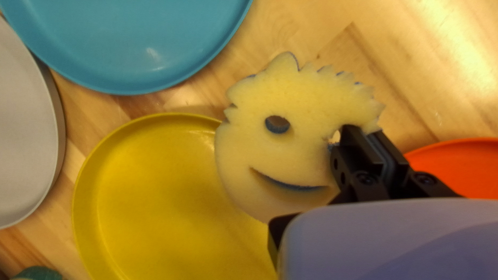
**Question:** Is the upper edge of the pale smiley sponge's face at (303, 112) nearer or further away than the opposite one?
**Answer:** Nearer.

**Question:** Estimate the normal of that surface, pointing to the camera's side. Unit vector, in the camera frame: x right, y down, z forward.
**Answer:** (-0.14, 0.37, -0.92)

